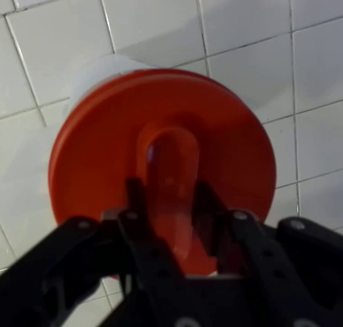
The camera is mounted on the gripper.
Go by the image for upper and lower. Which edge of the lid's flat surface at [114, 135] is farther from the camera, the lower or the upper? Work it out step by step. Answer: Normal (right, down, forward): x=0.23, y=0.35, z=-0.91
Result: the lower edge
